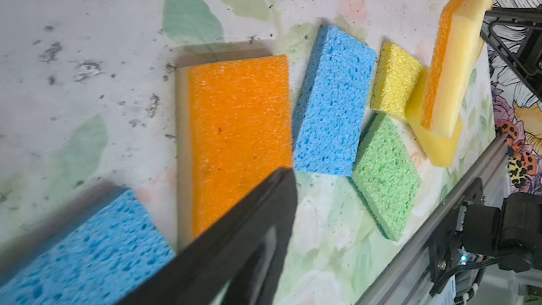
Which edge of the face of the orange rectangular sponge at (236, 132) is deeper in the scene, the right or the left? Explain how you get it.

Normal (right, down, forward): (0.63, 0.13, -0.77)
Result: Right.

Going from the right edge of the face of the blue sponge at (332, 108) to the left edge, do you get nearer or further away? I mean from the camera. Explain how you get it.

Normal (right, down, forward): (0.60, 0.12, -0.79)
Result: Nearer.

